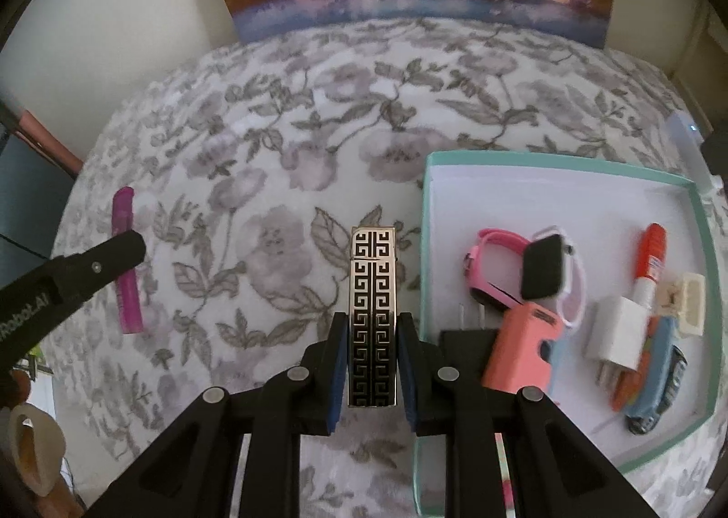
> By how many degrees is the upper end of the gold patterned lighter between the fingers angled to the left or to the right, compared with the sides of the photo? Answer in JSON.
{"direction": "right", "degrees": 1}
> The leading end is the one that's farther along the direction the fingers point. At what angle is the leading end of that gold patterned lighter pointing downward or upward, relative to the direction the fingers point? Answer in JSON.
{"direction": "up", "degrees": 61}
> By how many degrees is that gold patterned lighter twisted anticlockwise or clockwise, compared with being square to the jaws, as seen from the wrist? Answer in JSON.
{"direction": "clockwise", "degrees": 1}
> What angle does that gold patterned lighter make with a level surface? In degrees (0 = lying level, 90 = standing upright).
4°
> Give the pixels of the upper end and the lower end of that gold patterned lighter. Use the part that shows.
(373,227) and (370,407)
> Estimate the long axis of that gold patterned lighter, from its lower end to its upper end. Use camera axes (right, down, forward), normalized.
x=0.02, y=-0.98, z=0.21
